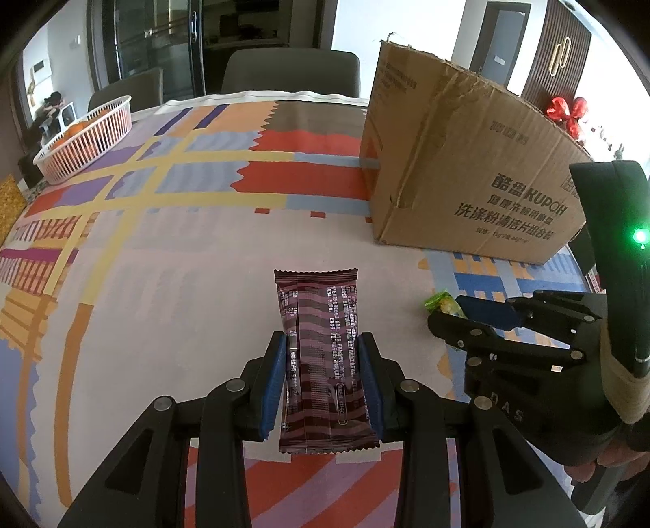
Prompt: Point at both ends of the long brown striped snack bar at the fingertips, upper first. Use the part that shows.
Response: (x=315, y=267) and (x=329, y=452)

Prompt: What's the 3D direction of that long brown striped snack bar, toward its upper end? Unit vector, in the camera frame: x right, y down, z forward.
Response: [-0.08, -0.86, 0.50]

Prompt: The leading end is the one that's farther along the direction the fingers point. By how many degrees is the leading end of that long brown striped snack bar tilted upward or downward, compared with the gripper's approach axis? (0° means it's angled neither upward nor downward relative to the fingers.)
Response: up by 48 degrees

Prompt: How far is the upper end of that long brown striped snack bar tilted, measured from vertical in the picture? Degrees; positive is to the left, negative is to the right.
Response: 4

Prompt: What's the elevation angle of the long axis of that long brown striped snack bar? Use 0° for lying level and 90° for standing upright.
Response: 6 degrees

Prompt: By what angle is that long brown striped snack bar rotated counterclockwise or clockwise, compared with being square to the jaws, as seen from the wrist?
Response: CCW by 6 degrees

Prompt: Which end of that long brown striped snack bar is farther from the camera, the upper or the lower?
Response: upper

